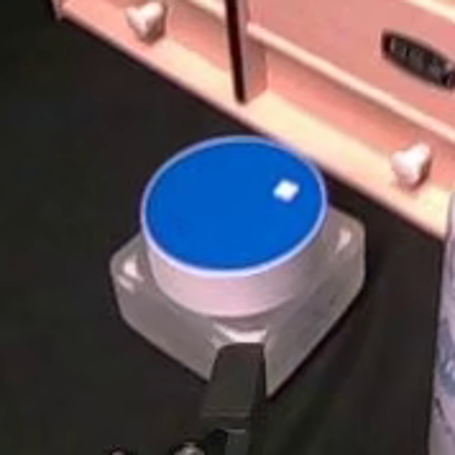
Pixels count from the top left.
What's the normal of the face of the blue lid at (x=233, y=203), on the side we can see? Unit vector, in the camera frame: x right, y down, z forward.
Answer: (-0.12, -0.66, -0.75)
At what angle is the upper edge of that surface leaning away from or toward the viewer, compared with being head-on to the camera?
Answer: 43 degrees away from the viewer
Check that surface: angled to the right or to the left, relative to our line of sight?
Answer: to the left
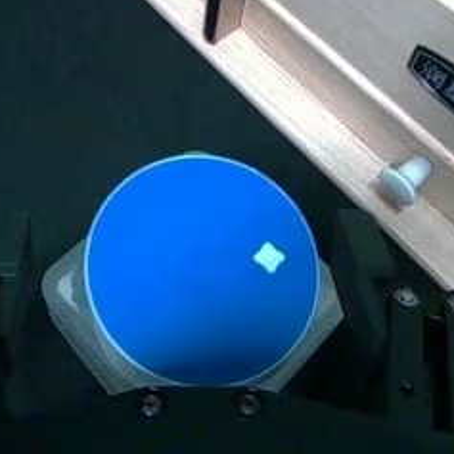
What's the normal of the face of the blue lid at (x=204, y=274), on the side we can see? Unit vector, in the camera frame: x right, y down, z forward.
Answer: (0.07, -0.38, -0.92)
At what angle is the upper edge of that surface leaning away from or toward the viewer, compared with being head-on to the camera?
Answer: 19 degrees away from the viewer
